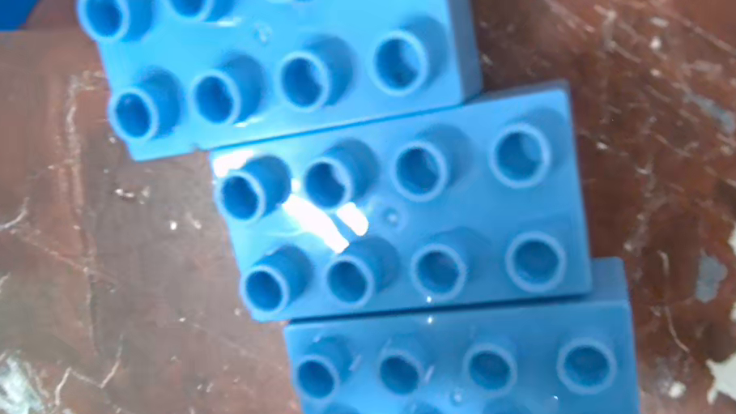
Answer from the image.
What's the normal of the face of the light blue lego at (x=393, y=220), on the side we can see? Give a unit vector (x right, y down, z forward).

(-0.37, 0.30, -0.88)

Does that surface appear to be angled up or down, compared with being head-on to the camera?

down

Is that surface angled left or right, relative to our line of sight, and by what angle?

20° left

